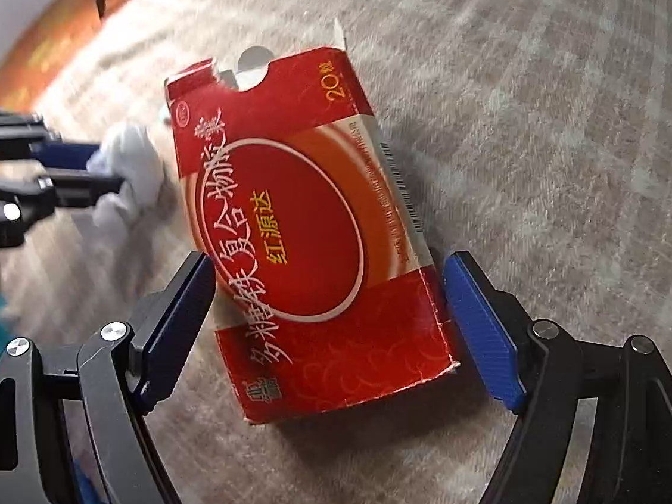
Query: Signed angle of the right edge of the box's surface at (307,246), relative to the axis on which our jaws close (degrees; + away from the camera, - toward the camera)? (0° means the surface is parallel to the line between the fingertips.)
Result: -6
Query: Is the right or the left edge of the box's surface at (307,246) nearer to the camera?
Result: right
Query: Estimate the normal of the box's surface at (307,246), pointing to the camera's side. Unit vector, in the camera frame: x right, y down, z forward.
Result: x=-0.09, y=-0.10, z=-0.99
